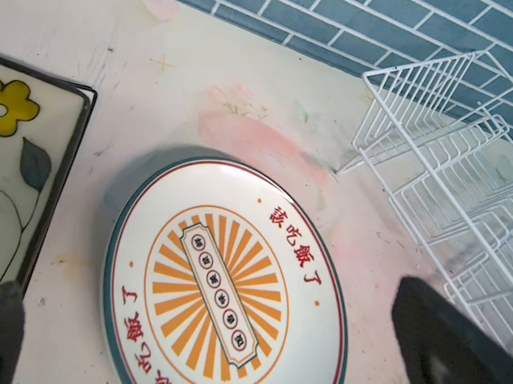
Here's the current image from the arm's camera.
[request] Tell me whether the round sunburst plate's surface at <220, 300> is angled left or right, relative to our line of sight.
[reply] Right.
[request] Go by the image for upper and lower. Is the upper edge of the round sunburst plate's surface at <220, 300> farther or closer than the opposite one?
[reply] Farther.
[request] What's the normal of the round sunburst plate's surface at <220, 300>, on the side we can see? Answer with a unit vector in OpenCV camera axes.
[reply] x=0.51, y=-0.39, z=-0.77
